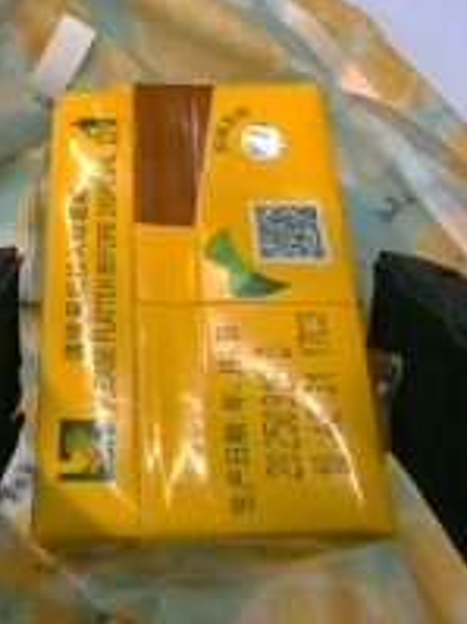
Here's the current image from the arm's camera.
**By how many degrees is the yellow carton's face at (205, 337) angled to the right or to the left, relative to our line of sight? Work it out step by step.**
Normal (right, down, forward): x=0.11, y=-0.31, z=-0.94
Result: 4° right

